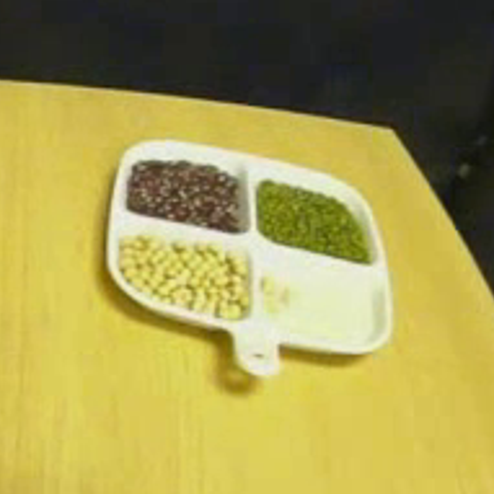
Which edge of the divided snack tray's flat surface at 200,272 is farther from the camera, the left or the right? The right edge.
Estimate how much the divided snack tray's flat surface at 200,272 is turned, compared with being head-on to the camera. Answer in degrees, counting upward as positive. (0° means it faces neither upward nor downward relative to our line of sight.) 46
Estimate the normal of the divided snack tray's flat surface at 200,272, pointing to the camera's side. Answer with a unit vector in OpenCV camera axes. (0.31, -0.72, -0.63)
